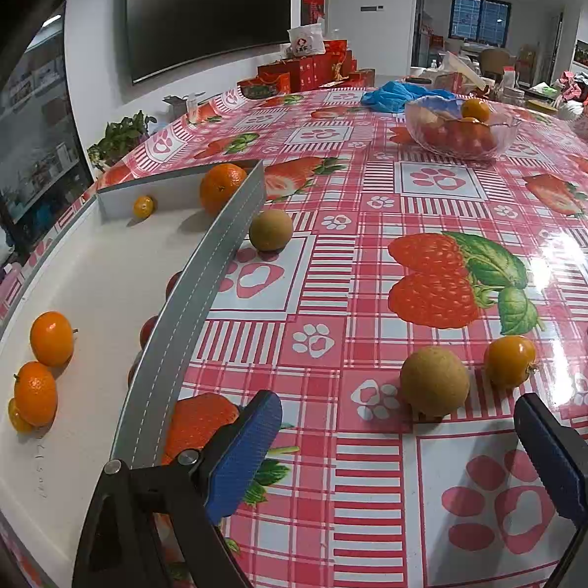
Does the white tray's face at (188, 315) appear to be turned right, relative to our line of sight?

yes

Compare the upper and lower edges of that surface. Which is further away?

the lower edge

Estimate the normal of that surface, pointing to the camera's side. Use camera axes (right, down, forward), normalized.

[0.97, 0.08, -0.21]

